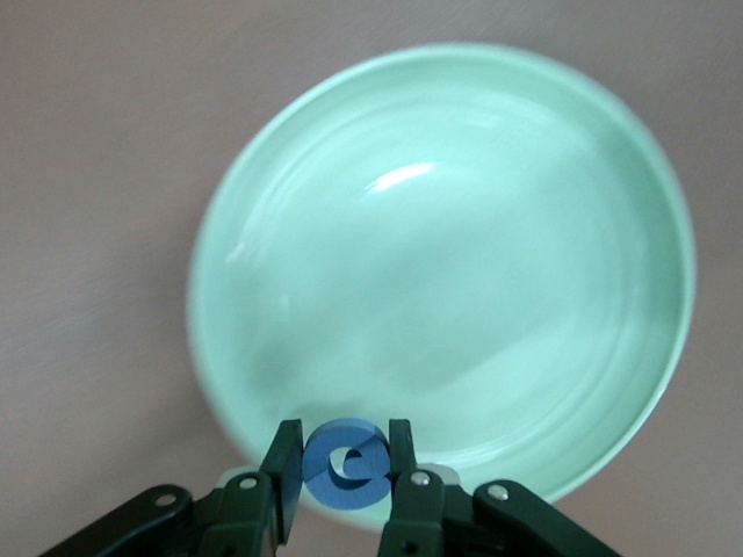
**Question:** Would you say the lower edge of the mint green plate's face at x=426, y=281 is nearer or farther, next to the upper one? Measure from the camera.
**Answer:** farther

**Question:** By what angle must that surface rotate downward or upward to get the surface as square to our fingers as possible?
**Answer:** turn it 7° up

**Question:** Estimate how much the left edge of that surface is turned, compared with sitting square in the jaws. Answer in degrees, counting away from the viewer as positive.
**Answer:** -2

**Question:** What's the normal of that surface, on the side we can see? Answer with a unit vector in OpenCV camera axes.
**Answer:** [0.04, 0.23, -0.97]

